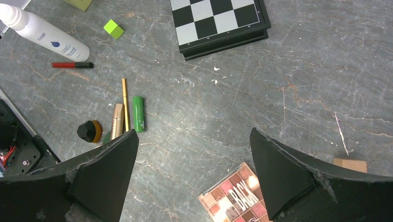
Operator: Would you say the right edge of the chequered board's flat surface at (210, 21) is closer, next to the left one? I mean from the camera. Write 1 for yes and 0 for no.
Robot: 1
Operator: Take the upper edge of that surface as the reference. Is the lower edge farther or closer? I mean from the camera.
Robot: Closer.
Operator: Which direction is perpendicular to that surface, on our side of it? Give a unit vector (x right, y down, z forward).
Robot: (-0.21, -0.14, -0.97)
